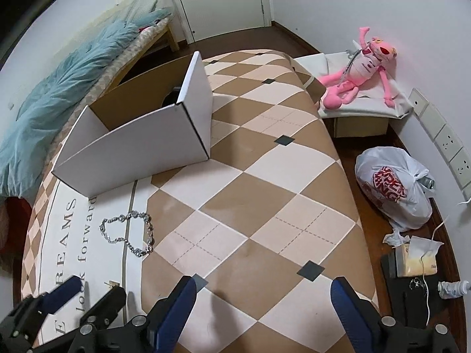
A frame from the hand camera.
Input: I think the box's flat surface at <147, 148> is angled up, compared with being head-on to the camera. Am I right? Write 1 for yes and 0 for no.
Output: 0
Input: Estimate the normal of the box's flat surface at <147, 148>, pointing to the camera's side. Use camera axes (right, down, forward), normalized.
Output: (0.07, 0.83, -0.56)
